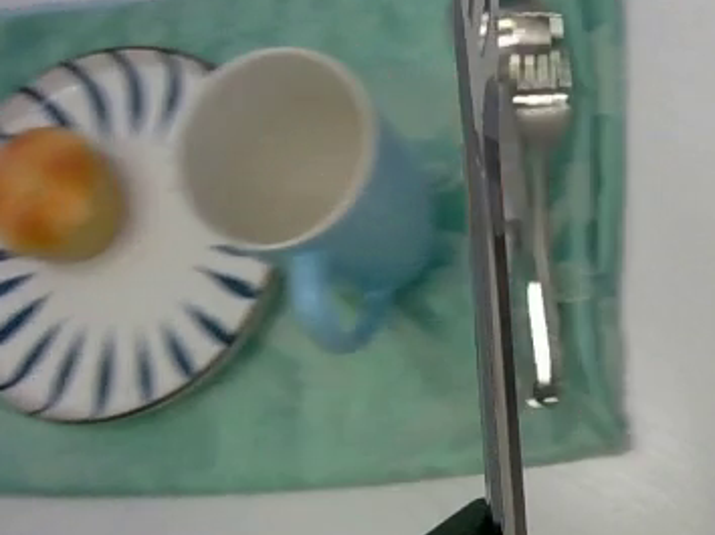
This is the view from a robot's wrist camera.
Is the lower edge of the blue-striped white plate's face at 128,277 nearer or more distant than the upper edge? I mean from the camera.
Nearer.

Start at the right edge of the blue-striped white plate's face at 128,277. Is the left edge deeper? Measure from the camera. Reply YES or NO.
YES

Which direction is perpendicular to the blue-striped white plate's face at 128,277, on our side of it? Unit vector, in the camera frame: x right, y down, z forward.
[-0.44, -0.30, -0.85]

